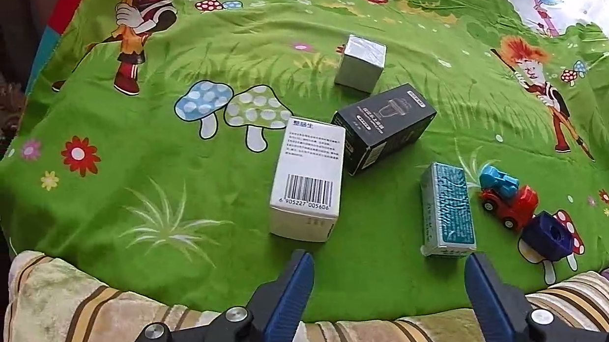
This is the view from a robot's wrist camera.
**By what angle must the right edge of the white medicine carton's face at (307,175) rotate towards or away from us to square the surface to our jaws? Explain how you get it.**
Normal (right, down, forward): (0.11, -0.52, -0.85)
Line between the fingertips: (0.97, 0.00, -0.26)
Result: turn it towards us by 19°

